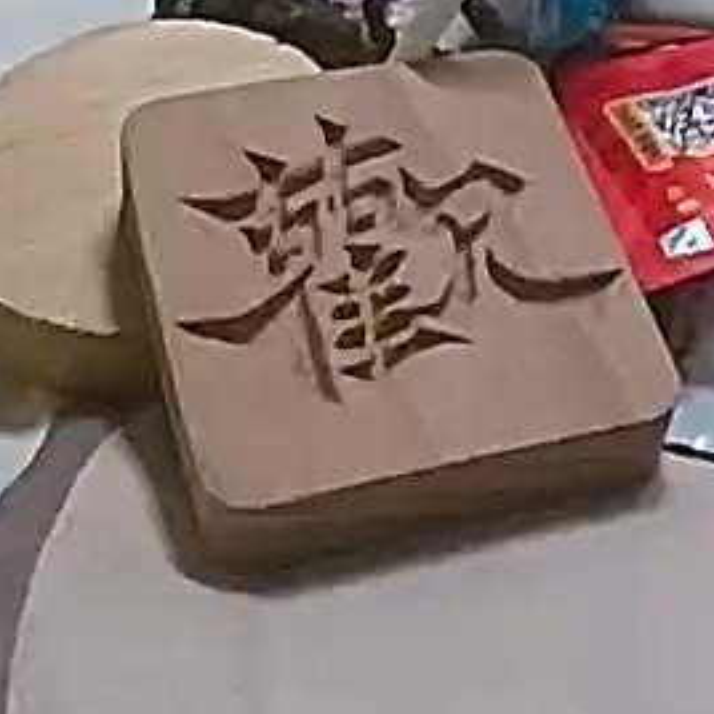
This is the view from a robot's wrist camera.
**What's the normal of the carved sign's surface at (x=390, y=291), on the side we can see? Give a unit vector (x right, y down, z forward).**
(0.04, -0.65, -0.76)

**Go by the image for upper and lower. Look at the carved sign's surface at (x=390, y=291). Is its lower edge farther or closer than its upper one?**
closer

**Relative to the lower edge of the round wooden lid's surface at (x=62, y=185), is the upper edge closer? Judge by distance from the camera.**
nope

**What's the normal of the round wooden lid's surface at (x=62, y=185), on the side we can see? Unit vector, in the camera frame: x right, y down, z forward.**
(0.05, -0.59, -0.81)

